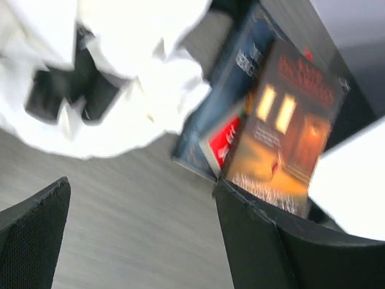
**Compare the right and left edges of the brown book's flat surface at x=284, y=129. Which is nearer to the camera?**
The left edge

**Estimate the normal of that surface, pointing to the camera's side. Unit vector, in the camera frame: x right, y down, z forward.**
[0.48, 0.06, -0.87]

